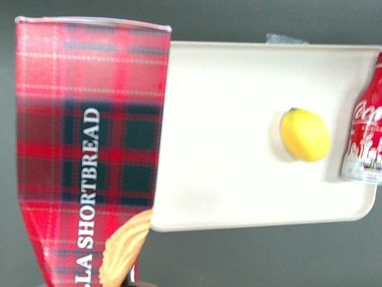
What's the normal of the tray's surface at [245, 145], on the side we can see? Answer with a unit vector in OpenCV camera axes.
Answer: [0.34, 0.12, -0.93]
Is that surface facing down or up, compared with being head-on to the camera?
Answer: Down.
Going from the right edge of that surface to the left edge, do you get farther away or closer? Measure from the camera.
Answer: Closer.
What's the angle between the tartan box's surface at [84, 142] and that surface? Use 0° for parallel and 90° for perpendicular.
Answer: 4 deg.
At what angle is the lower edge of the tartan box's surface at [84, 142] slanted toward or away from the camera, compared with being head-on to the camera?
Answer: Away by 5 deg.
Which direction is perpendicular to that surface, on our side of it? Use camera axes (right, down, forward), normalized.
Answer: [0.29, 0.09, -0.95]
